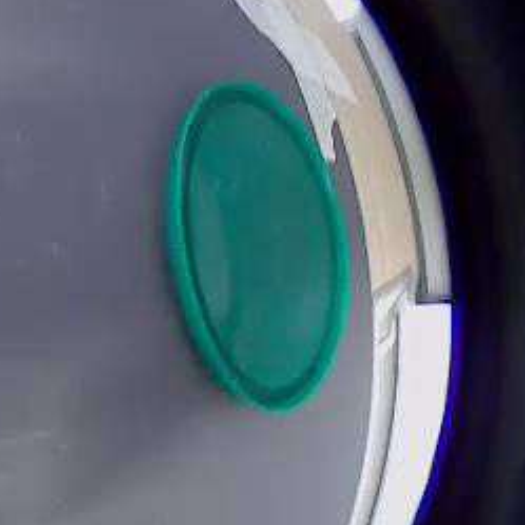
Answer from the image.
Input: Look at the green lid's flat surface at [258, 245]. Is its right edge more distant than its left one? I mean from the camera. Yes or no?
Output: Yes.
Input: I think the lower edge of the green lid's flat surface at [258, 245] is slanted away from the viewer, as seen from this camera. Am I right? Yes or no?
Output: No.
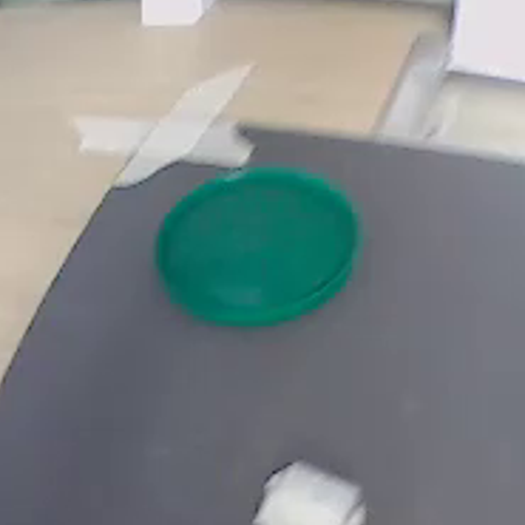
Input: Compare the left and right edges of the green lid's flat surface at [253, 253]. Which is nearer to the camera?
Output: The right edge.
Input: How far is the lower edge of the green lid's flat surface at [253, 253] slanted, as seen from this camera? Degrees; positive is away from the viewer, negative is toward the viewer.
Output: -45
